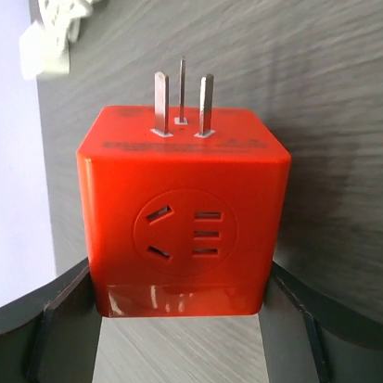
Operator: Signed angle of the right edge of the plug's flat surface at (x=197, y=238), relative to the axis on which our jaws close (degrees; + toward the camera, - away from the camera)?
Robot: -4
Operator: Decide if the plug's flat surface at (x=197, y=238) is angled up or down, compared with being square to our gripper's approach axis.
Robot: up
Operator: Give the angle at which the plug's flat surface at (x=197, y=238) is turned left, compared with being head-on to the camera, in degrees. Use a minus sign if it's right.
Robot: -6
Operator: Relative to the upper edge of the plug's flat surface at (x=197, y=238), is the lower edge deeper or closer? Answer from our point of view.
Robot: deeper
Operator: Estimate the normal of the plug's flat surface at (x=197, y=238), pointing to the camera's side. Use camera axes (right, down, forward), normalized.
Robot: (0.07, 0.44, -0.89)
